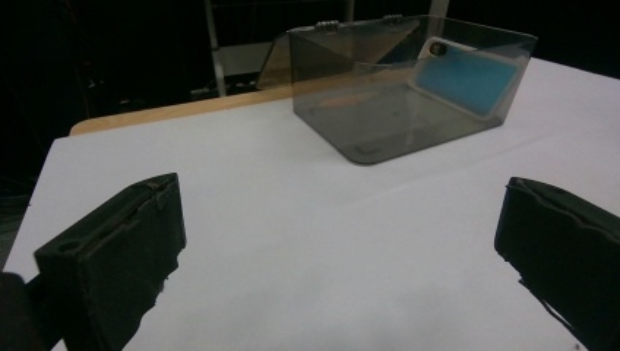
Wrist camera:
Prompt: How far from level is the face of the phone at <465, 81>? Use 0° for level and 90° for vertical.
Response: 90°

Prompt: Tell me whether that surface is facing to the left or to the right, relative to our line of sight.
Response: right

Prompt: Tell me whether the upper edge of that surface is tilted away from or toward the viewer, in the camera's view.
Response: toward

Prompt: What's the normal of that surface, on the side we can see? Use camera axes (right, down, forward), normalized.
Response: (0.45, 0.51, -0.73)

